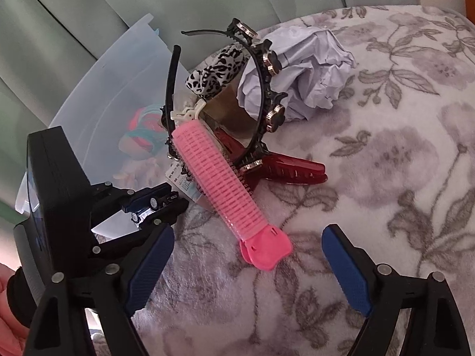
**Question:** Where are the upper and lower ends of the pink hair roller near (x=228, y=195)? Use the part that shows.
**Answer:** (x=181, y=124) and (x=278, y=264)

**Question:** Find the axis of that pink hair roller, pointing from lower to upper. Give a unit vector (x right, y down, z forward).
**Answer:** [-0.57, -0.82, 0.03]

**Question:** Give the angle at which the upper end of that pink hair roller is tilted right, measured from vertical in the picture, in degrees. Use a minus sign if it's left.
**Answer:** -35

